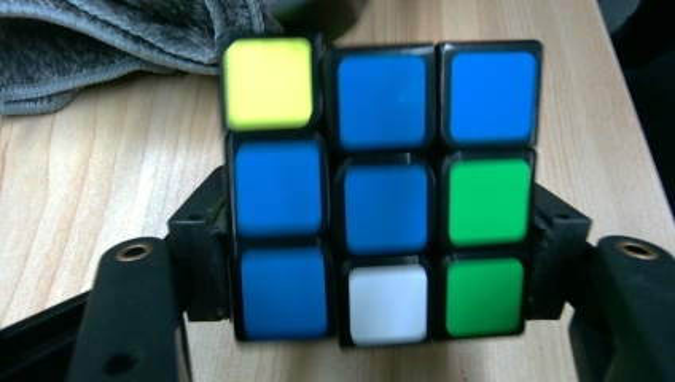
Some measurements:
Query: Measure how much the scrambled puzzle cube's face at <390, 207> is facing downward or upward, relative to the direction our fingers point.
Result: 7° upward
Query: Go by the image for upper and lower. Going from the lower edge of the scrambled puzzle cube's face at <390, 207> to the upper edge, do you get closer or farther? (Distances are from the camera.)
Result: closer
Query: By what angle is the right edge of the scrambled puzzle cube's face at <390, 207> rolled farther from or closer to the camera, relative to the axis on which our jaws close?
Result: 2° farther from the camera
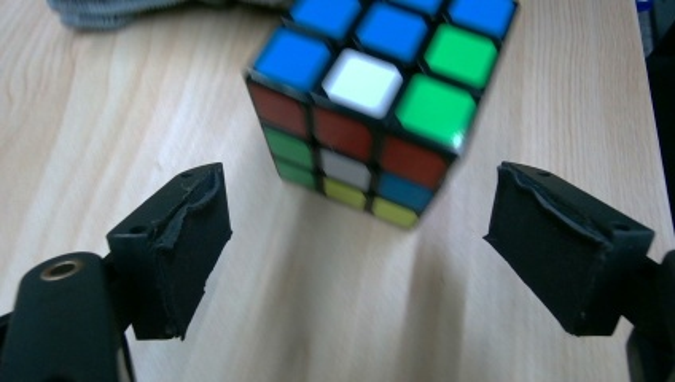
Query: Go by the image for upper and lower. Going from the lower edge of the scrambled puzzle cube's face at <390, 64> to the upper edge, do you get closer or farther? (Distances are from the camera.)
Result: farther
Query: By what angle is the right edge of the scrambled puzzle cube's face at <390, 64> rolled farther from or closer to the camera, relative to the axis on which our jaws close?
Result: 0°
